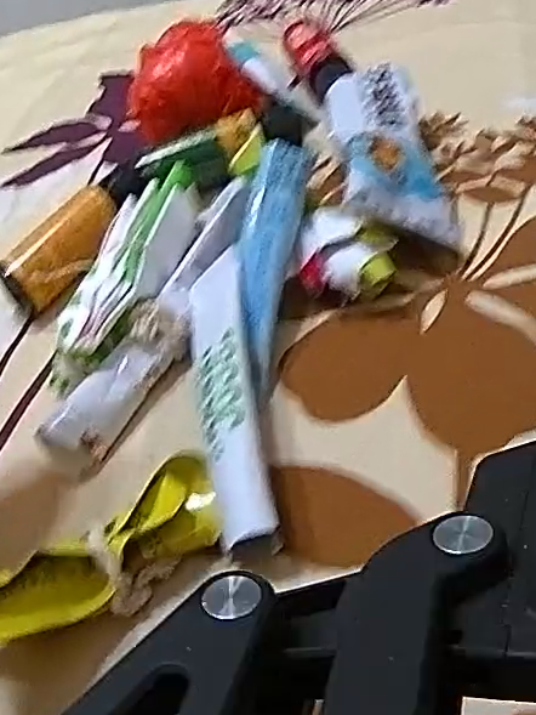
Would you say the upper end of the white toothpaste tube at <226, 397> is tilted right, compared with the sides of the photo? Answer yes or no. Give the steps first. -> Ends: upper <210, 247>; lower <254, 546>
Result: No.
